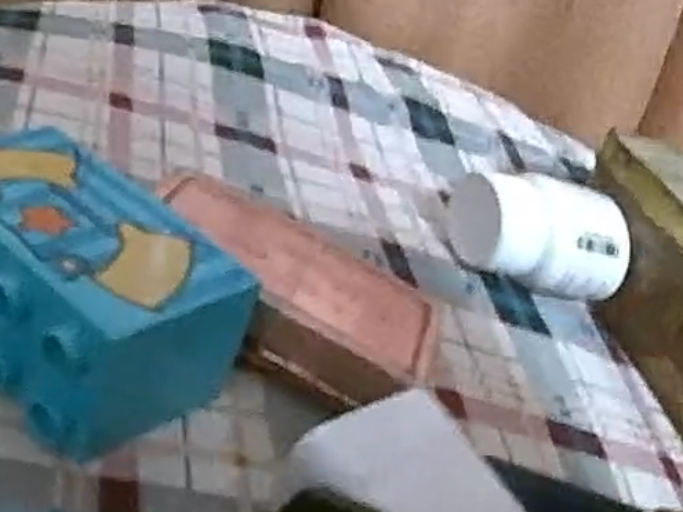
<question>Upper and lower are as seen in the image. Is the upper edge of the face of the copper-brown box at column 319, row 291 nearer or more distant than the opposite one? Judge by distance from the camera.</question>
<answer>more distant</answer>
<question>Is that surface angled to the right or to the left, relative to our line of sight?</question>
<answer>to the right</answer>
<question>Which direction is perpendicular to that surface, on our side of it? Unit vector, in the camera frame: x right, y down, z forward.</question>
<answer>[0.40, -0.79, -0.46]</answer>
